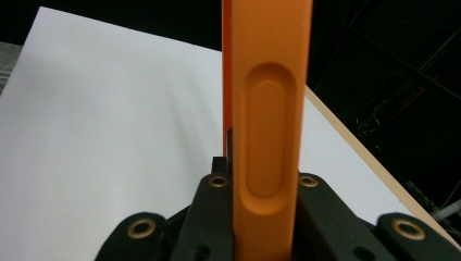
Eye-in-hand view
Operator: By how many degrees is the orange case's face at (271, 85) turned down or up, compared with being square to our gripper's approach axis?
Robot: 4° down
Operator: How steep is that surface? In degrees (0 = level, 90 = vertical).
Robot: 74°
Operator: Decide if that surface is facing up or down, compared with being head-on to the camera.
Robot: Down
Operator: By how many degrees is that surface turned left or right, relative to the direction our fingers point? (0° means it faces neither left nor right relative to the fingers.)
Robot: 2° left
